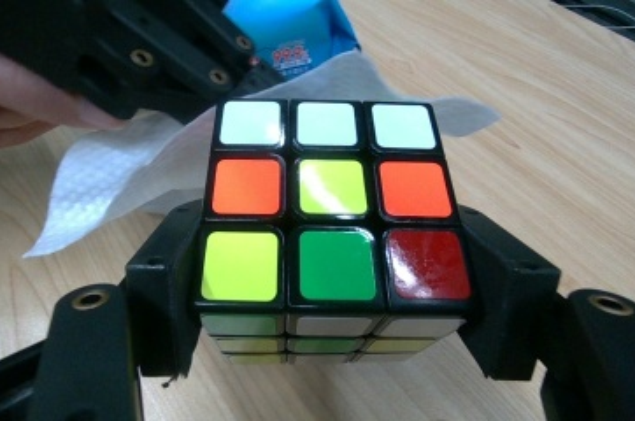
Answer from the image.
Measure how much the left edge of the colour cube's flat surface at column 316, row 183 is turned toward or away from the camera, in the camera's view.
Toward the camera by 7°.
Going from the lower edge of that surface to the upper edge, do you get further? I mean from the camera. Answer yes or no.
Yes.
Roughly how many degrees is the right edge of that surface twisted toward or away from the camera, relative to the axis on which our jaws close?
Away from the camera by 1°.
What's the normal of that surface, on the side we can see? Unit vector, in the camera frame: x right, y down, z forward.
x=0.11, y=-0.44, z=-0.89
